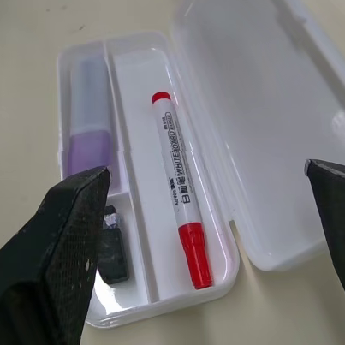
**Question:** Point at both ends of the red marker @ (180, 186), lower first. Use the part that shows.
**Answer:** (203, 288) and (159, 92)

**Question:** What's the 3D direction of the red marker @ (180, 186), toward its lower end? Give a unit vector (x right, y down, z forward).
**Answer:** x=0.18, y=0.83, z=-0.52

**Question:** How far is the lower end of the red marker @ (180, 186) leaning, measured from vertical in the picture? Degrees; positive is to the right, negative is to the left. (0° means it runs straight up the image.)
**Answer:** 13

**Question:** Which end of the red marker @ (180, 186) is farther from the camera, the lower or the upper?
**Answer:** upper

